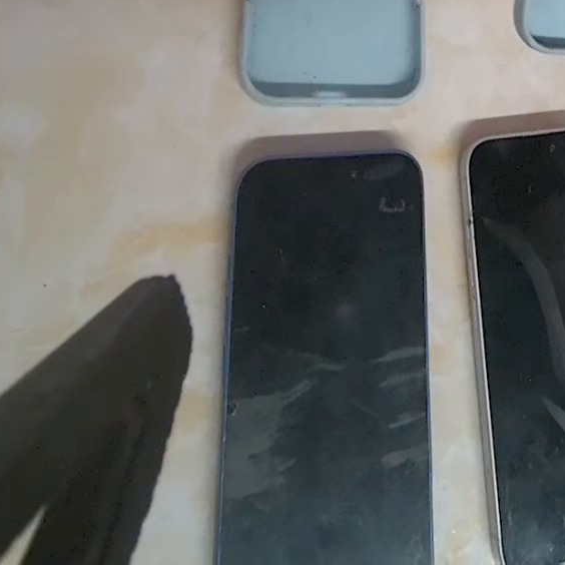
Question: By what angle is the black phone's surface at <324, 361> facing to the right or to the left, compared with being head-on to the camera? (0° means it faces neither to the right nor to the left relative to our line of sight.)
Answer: 13° to the right

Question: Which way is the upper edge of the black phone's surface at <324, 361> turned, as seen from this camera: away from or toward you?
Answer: toward me

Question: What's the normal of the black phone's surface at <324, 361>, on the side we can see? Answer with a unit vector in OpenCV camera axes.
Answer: [0.16, 0.09, -0.98]

